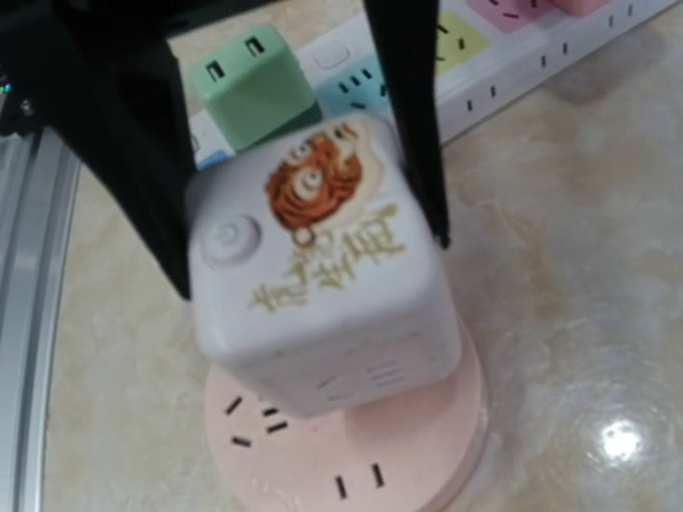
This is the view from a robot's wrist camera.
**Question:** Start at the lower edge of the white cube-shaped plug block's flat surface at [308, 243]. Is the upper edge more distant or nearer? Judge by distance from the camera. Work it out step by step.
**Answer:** Normal (right, down, forward): x=-0.24, y=-0.46, z=-0.86
Result: more distant

